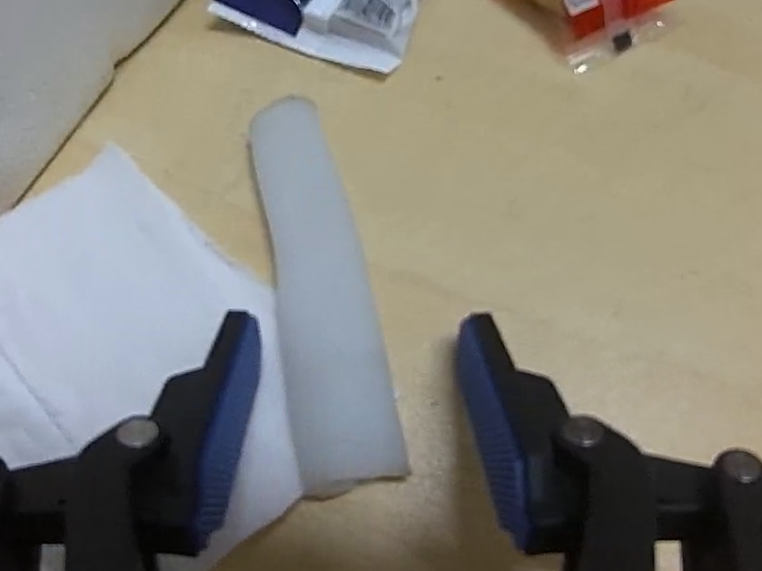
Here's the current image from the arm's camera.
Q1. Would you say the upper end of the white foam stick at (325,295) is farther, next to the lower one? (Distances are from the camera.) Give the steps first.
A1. Ends: upper (285,98); lower (369,489)
Axis, lower to upper (right, down, forward): (-0.24, -0.91, 0.34)
Result: yes

